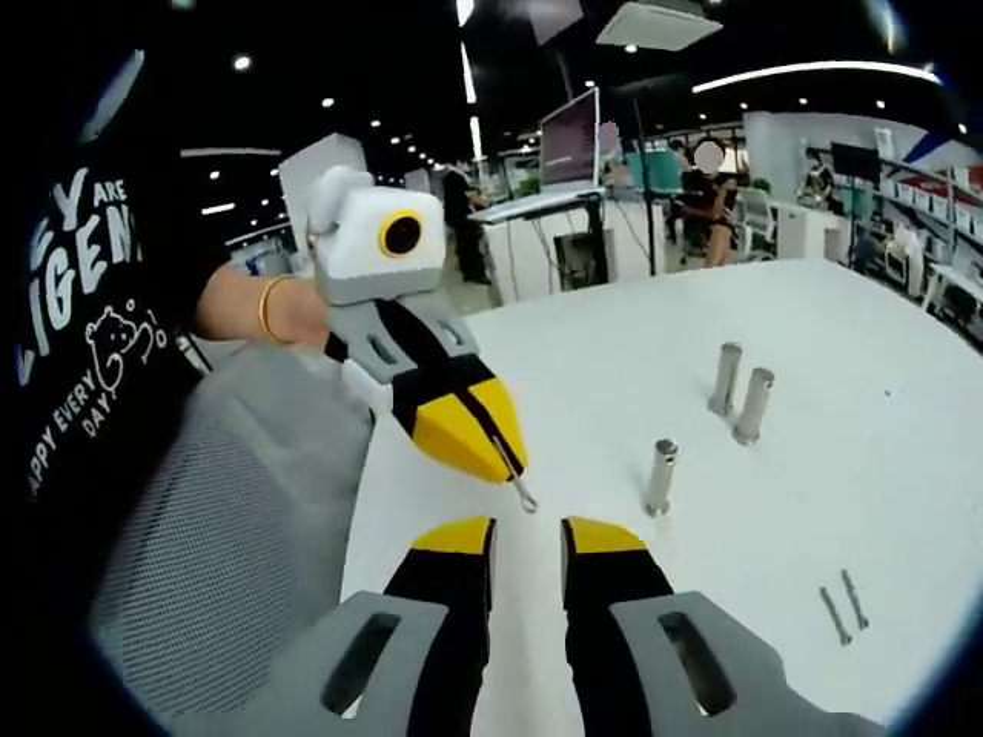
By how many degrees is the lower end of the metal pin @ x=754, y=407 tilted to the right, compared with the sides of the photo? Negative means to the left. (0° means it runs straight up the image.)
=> -16
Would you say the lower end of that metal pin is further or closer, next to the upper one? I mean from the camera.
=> Further
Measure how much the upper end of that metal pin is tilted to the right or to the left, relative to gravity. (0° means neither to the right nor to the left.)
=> 0°
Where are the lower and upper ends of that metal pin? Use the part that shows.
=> x=742, y=444 and x=764, y=368
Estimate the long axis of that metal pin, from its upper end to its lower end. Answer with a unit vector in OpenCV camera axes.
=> (0.20, 0.86, 0.48)
